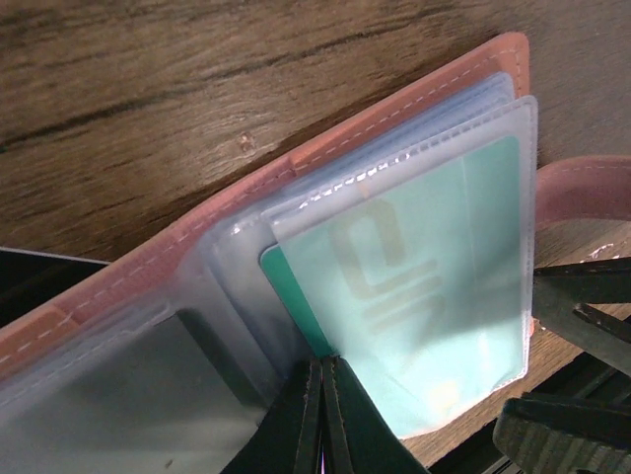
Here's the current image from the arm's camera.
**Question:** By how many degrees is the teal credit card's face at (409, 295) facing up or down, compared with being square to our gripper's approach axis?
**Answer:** 8 deg down.

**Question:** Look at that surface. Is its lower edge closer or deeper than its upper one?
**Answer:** Deeper.

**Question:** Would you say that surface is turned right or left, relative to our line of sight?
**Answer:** Right.

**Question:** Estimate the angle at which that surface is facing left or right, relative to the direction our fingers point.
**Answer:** 18 deg right.

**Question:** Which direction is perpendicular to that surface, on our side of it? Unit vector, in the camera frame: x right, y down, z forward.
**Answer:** (0.30, 0.50, -0.81)

